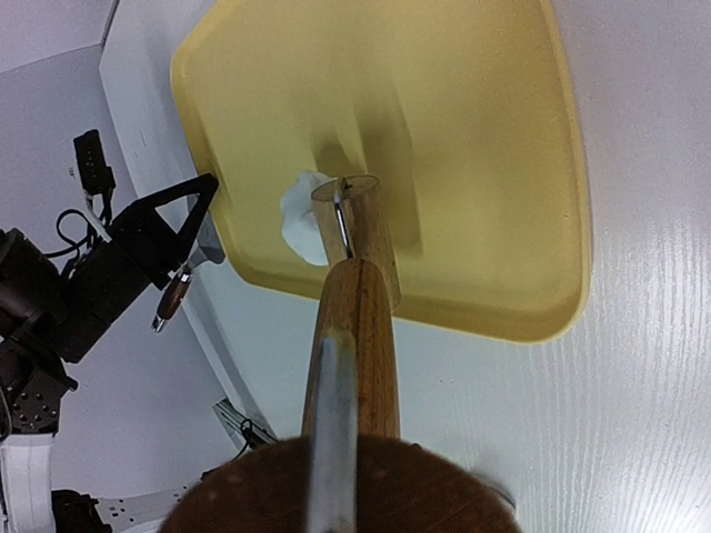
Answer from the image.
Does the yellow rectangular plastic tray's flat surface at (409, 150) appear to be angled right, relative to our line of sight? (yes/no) No
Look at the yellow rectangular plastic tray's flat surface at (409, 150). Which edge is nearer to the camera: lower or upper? The upper edge
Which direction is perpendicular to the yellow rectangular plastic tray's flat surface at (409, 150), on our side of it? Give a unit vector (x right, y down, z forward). [-0.67, 0.43, -0.60]
